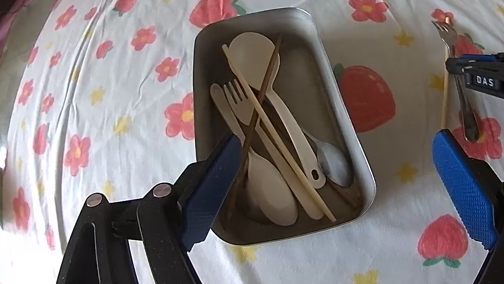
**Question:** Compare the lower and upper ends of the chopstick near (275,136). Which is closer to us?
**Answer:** The lower end.

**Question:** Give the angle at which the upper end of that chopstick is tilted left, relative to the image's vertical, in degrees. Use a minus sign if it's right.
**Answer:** 32

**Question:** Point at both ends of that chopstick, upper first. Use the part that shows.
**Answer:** (223,44) and (334,222)

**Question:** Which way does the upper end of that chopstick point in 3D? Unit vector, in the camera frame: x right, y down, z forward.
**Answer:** x=-0.47, y=-0.82, z=0.32

